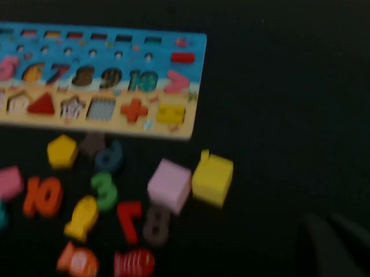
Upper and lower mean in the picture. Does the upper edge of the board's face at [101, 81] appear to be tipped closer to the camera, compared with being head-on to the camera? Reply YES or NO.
NO

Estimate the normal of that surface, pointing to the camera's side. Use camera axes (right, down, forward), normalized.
x=-0.02, y=-0.54, z=-0.84

